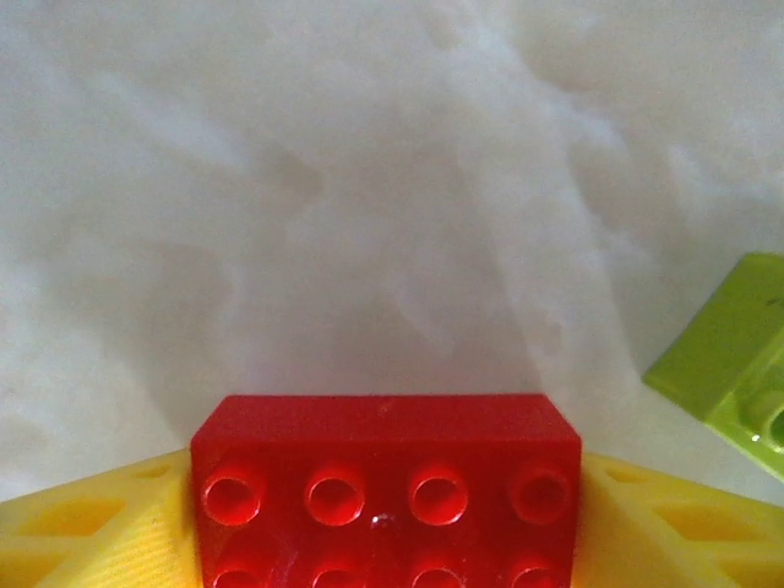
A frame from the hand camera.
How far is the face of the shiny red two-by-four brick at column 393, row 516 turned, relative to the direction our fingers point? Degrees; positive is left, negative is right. -1
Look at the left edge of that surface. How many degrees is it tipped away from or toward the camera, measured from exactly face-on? 2° toward
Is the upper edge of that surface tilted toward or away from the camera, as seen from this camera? toward
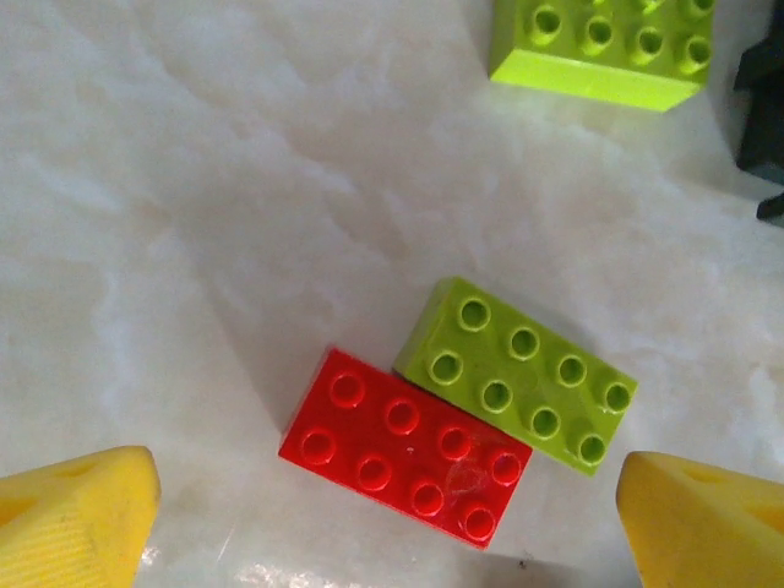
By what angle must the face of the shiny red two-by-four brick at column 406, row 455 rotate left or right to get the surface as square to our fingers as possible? turn it 10° left
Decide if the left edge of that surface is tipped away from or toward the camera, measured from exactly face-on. toward
